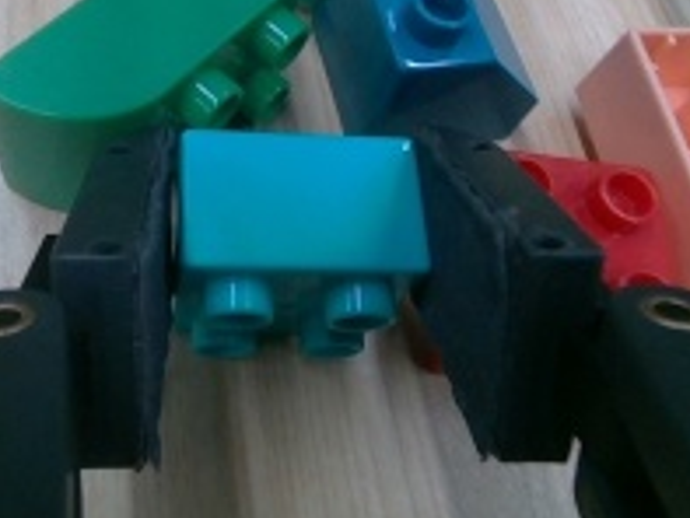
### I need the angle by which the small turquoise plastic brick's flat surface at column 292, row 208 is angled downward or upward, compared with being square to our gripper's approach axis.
44 degrees up

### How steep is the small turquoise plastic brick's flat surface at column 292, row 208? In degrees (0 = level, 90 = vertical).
4 degrees

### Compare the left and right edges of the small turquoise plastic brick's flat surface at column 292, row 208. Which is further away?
Right

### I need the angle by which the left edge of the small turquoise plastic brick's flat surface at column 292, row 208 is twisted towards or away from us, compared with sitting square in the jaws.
9 degrees towards

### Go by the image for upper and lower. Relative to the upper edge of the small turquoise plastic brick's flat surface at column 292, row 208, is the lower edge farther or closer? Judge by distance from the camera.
Closer

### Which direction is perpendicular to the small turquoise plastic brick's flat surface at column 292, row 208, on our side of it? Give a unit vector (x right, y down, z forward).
(0.30, -0.30, -0.91)

